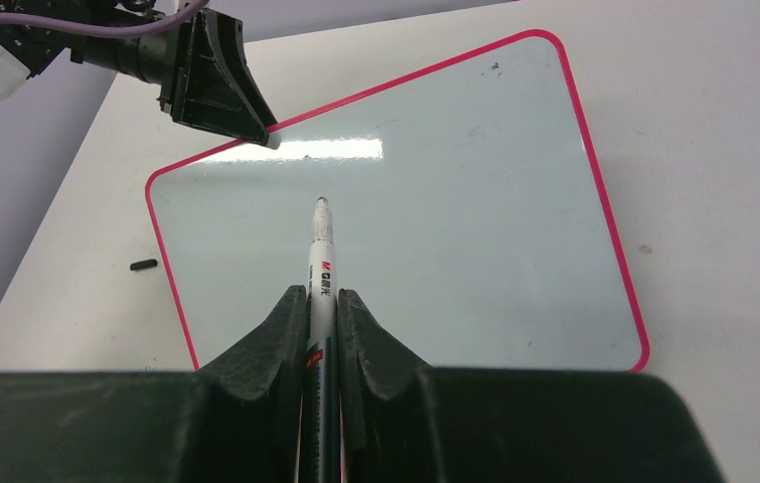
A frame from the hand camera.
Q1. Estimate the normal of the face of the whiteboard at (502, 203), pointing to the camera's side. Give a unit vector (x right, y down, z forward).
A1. x=-0.25, y=0.17, z=-0.95

